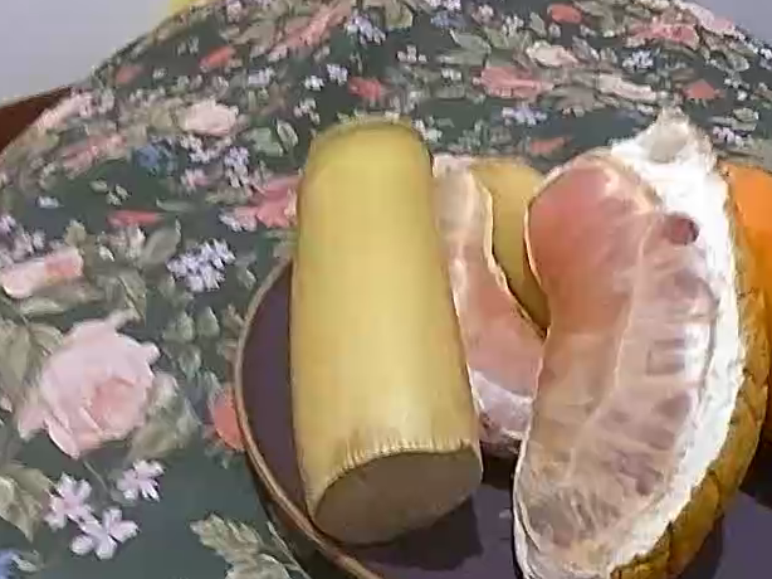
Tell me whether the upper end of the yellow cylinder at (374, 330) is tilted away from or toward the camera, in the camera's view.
Away.
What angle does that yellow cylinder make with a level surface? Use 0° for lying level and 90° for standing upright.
15 deg.
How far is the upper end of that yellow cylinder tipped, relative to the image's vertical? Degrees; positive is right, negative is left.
-4
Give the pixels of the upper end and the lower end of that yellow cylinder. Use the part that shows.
(364, 117) and (394, 543)
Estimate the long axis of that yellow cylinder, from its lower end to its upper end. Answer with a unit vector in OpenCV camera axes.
x=-0.07, y=-0.73, z=0.68
